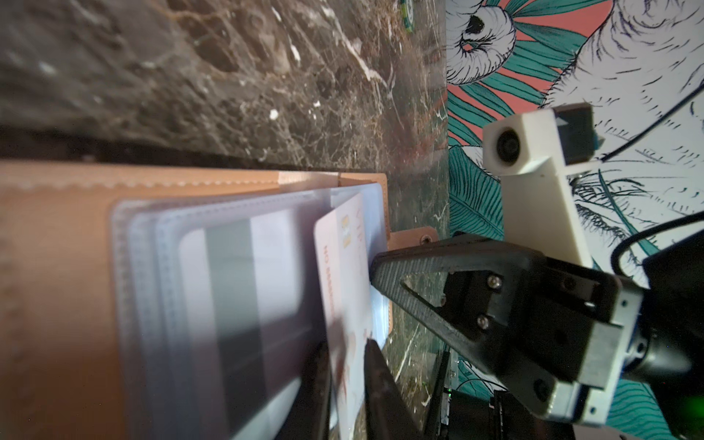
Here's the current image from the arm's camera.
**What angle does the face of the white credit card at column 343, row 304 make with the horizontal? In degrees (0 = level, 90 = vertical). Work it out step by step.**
Normal (right, down, forward): [0.92, -0.03, -0.38]
Up: [0.89, 0.01, -0.46]
Result: 6°

